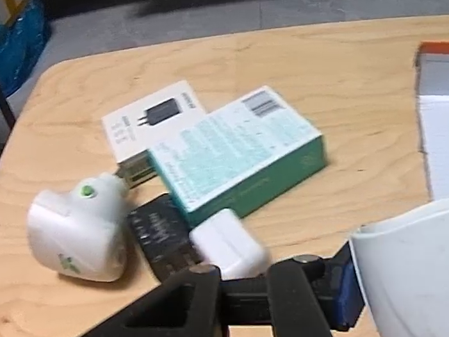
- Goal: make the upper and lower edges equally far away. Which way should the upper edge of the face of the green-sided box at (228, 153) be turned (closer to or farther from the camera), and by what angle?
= Turn it closer to the camera by 46°.
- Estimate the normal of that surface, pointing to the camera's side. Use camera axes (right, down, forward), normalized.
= x=-0.20, y=-0.68, z=-0.70
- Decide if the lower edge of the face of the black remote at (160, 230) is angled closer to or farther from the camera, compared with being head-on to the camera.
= Closer to the camera.
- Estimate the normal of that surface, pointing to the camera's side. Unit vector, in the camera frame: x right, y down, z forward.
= x=-0.22, y=-0.69, z=-0.69
